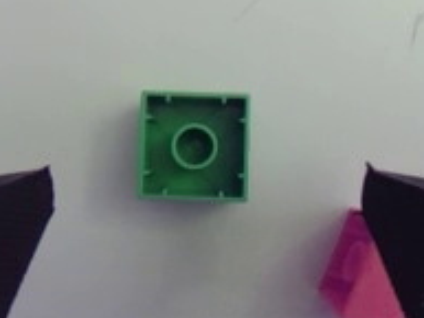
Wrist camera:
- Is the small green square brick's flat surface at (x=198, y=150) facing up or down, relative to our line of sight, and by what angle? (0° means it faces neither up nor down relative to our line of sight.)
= 1 deg up
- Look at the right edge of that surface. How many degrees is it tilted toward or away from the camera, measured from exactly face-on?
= 5 deg toward
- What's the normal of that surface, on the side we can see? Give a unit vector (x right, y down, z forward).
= x=-0.06, y=0.01, z=-1.00
